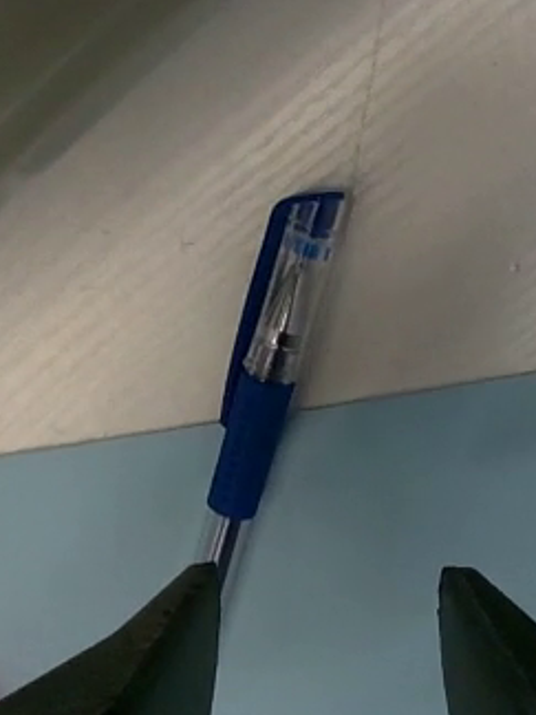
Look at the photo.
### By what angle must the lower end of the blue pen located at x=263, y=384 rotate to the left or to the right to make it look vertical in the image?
turn it 14 degrees right

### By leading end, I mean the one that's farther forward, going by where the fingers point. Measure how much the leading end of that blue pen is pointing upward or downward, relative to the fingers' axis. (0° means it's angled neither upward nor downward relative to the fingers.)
60 degrees up

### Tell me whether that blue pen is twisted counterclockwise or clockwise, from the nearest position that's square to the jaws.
CW

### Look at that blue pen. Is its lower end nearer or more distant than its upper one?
more distant

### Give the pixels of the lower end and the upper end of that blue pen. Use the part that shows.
x=214, y=579 and x=313, y=184

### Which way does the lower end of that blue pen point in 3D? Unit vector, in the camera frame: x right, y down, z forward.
x=-0.24, y=0.95, z=0.20

